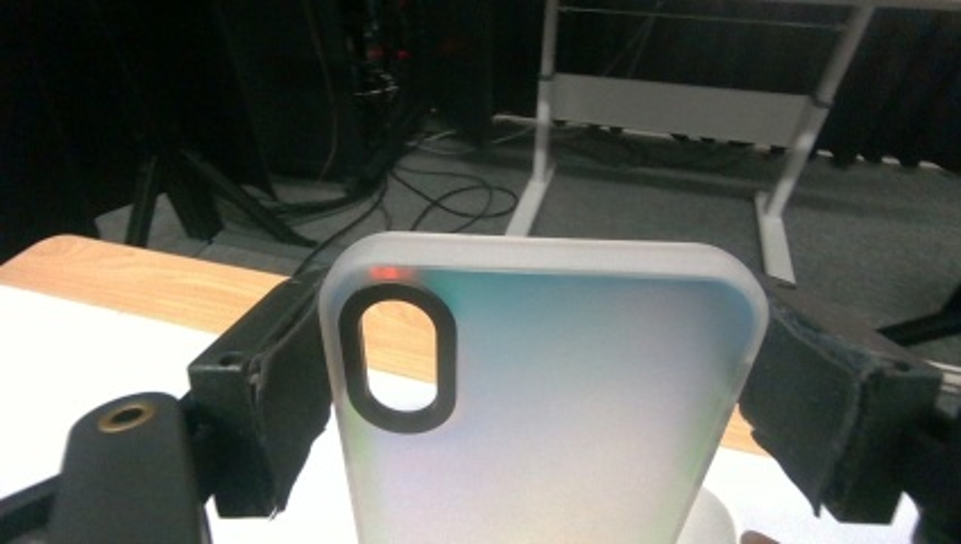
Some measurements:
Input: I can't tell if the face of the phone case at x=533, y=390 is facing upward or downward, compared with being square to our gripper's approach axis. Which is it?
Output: down
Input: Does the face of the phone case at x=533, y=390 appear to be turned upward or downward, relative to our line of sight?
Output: down
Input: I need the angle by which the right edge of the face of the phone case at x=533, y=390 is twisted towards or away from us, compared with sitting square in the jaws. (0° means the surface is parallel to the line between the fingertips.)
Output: 0°
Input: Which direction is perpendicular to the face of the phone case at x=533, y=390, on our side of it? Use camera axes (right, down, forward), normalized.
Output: x=0.00, y=0.44, z=-0.90
